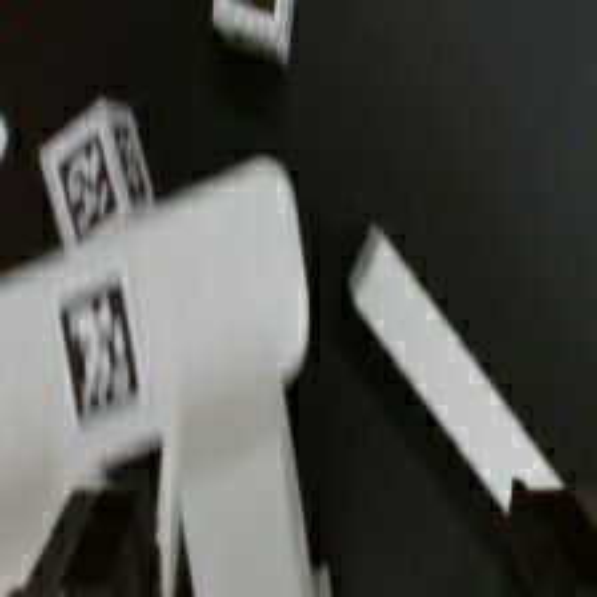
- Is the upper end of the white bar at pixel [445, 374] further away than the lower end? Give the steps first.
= Ends: upper [359, 255]; lower [546, 515]
Axis, lower to upper (right, down, forward): [-0.79, -0.60, -0.13]
Result: No
